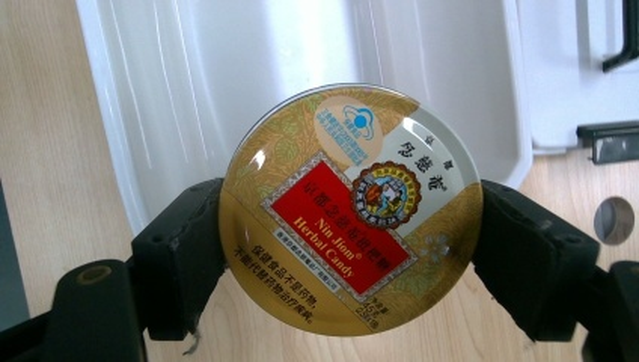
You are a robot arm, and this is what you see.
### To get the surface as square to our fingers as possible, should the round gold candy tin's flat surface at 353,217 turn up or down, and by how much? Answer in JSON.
{"turn": "down", "degrees": 5}

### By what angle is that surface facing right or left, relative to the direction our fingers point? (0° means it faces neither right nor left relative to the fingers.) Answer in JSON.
{"direction": "right", "degrees": 1}

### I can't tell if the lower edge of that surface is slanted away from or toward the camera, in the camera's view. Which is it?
Away.

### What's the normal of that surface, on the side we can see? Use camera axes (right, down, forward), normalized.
(0.03, 0.22, -0.97)

